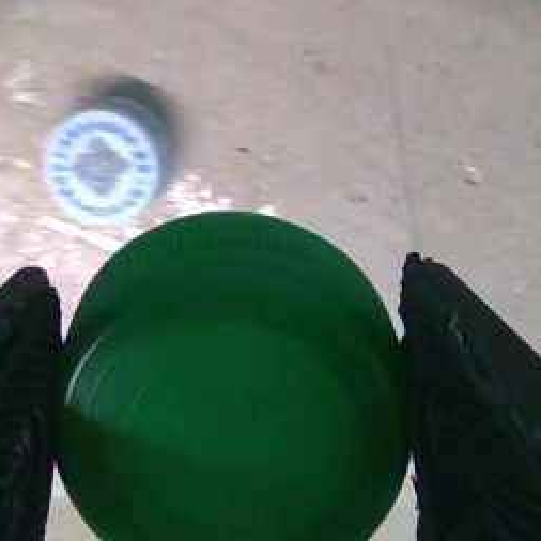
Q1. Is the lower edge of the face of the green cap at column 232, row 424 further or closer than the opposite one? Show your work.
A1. Normal (right, down, forward): [0.04, 0.35, -0.94]
Result: Further.

